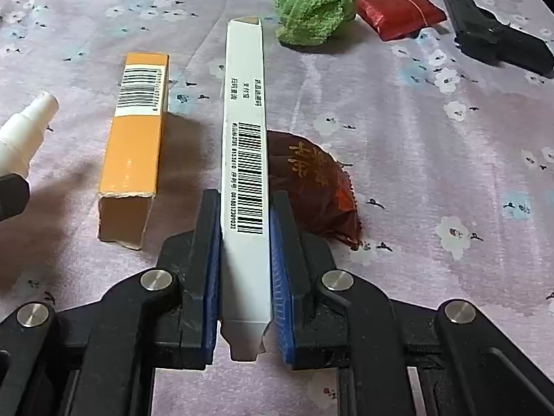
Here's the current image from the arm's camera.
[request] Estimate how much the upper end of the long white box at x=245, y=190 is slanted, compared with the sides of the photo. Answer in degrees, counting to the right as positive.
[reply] -1
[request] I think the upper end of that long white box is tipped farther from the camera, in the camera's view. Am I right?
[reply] Yes.
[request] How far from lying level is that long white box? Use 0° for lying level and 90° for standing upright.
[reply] 11 deg.
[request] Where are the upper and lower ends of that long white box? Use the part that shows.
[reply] x=242, y=18 and x=246, y=362
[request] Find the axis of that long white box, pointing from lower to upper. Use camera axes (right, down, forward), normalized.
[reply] [-0.05, -0.91, 0.40]
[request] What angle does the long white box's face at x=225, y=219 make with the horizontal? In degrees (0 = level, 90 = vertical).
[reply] 11 deg.
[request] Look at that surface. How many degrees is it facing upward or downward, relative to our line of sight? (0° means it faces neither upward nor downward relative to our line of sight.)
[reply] Up by 22 deg.
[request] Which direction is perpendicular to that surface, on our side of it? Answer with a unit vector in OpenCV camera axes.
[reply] [0.18, -0.40, -0.90]
